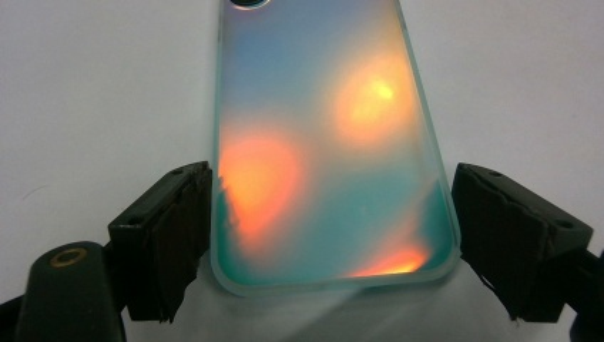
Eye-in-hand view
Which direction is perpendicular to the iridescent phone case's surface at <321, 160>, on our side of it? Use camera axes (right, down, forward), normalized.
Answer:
x=-0.03, y=-0.36, z=-0.93
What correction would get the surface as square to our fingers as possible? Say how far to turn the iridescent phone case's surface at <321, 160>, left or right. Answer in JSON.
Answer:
{"turn": "right", "degrees": 2}
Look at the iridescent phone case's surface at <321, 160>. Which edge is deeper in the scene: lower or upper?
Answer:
The upper edge.
